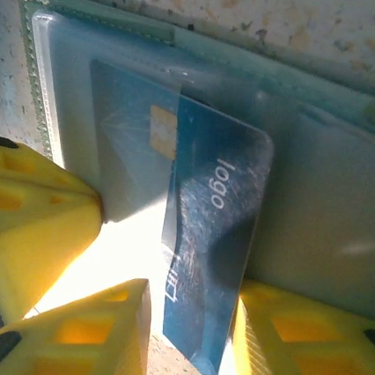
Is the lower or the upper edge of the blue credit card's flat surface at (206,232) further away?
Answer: the lower edge
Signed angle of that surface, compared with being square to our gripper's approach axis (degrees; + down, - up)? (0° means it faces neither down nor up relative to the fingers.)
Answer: -2
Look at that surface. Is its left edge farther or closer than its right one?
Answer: farther
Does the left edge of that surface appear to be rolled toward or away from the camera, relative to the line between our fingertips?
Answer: away from the camera
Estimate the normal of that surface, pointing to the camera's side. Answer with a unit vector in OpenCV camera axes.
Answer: x=-0.67, y=0.35, z=-0.66
